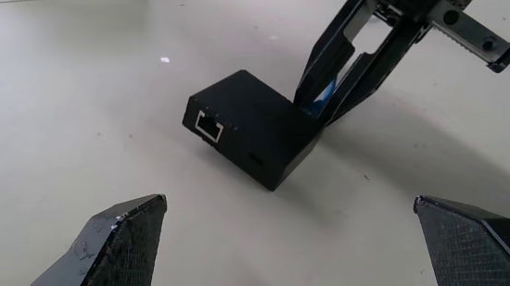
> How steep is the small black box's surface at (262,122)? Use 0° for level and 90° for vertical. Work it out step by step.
Normal (right, down, forward): [0.31, -0.68, -0.66]
Up: [0.19, -0.75, -0.64]
Result: 8°.
